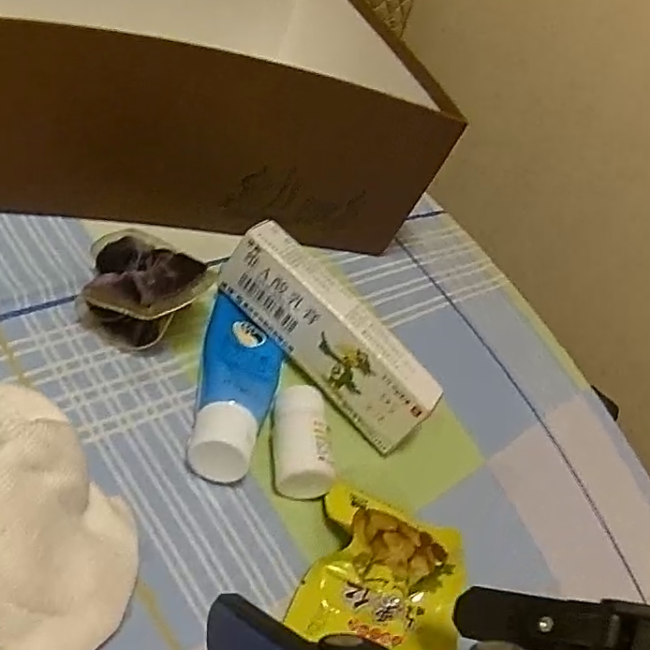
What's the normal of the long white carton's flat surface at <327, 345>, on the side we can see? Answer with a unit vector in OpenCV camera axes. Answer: [-0.41, 0.34, -0.84]
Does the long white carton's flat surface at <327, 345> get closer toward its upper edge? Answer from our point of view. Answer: Yes
